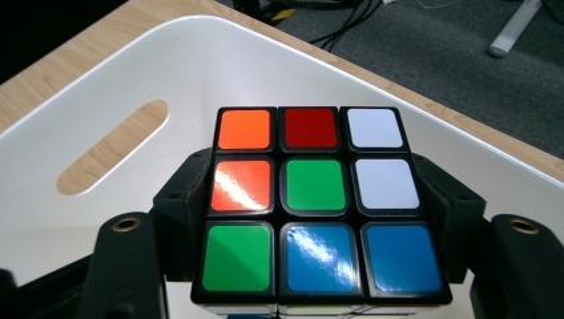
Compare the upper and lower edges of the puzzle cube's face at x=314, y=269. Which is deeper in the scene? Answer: Upper.
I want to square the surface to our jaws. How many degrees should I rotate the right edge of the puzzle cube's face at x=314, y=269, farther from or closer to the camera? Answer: Turn it 2° farther from the camera.
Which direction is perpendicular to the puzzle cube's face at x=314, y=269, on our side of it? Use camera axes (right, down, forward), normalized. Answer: (-0.02, -0.60, -0.80)
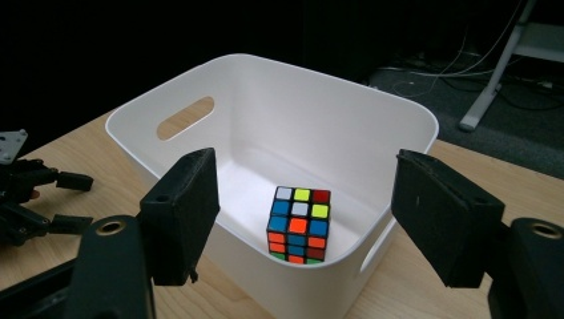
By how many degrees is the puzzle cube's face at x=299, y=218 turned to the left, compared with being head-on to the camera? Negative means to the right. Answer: 1
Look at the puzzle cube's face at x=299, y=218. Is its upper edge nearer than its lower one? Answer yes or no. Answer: No.
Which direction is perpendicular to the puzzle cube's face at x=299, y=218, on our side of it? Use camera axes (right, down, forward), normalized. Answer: (-0.06, -0.73, -0.68)
